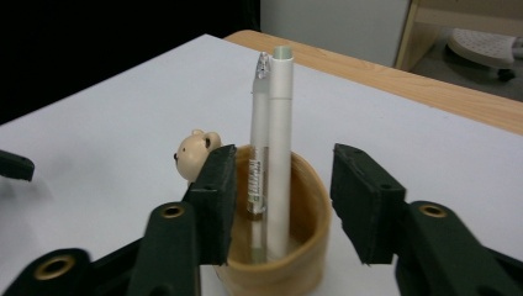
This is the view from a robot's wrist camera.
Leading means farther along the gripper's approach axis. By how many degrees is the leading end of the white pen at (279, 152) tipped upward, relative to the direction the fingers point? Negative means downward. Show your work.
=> Ends: upper (280, 46); lower (277, 260)
Axis, lower to upper (right, down, forward): x=0.01, y=-1.00, z=-0.05
Fingers: x=-0.01, y=-0.31, z=0.95
Result: 75
